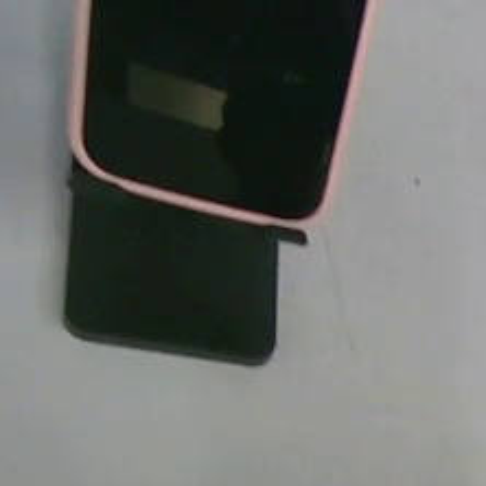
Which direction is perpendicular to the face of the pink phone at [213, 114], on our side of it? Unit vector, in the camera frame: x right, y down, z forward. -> [0.05, 0.40, -0.91]
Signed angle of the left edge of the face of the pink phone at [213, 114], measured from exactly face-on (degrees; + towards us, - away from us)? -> 2
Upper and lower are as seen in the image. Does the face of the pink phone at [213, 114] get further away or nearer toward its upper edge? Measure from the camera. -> nearer
